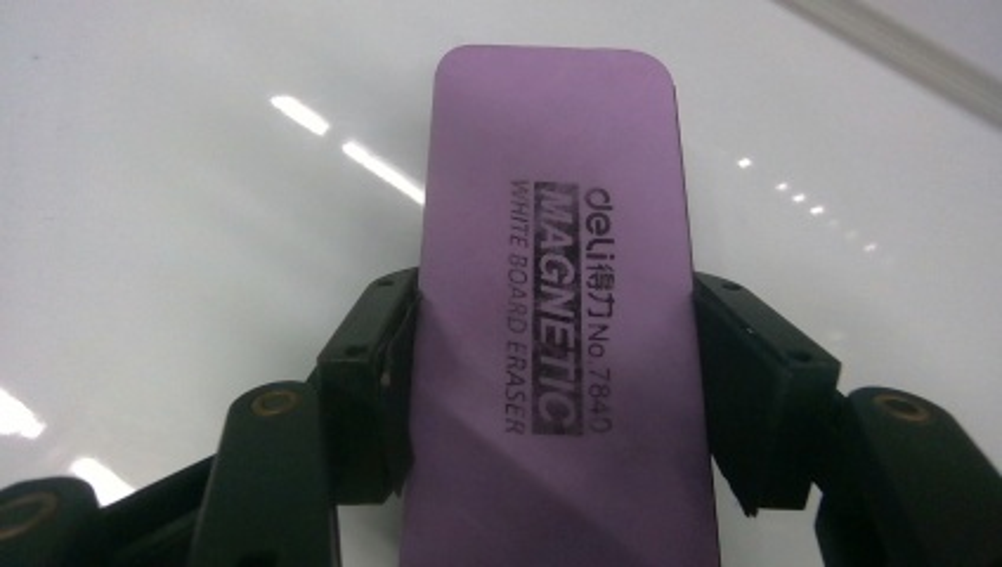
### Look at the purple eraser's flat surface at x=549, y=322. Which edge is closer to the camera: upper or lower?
The lower edge.

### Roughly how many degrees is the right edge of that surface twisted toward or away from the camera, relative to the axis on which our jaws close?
0°.

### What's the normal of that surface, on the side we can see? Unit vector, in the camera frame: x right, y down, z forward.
x=0.00, y=-0.26, z=-0.97

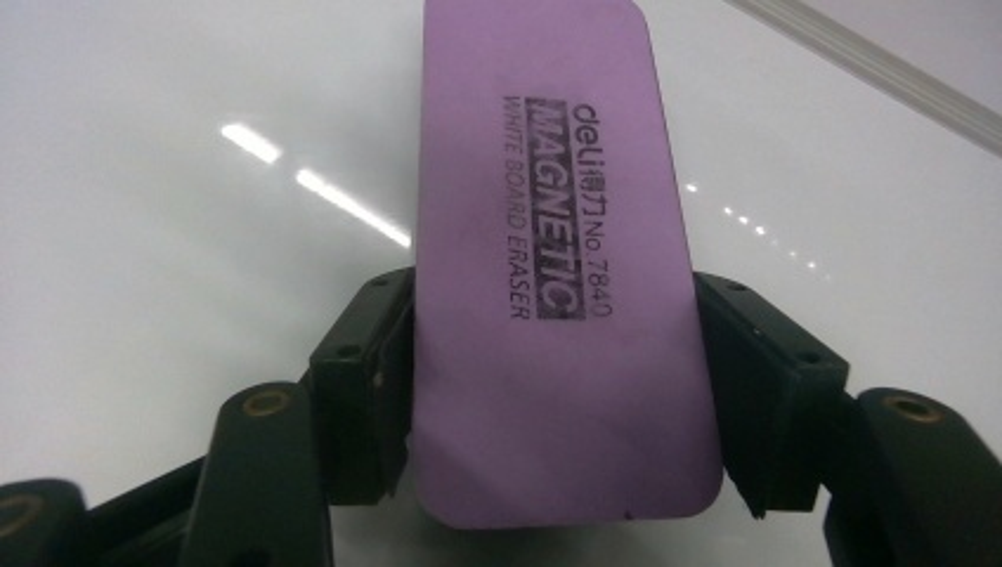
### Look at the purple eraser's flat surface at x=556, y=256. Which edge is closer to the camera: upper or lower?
The lower edge.

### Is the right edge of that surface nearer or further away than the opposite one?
Further away.

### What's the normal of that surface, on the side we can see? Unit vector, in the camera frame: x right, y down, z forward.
x=0.11, y=-0.29, z=-0.95

